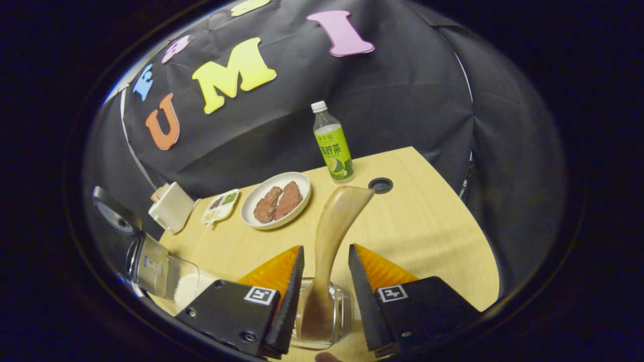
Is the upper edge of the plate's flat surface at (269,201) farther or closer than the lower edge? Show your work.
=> Normal (right, down, forward): x=-0.36, y=-0.74, z=-0.57
Result: farther
